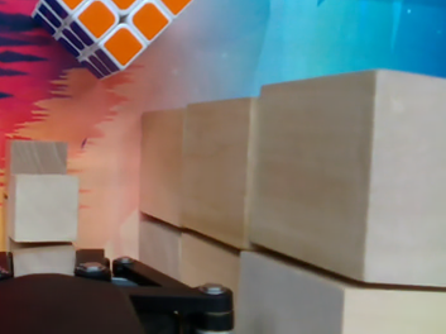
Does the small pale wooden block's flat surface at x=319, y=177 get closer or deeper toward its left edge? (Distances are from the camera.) deeper
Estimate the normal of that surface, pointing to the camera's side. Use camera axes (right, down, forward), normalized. [-0.88, -0.06, -0.47]
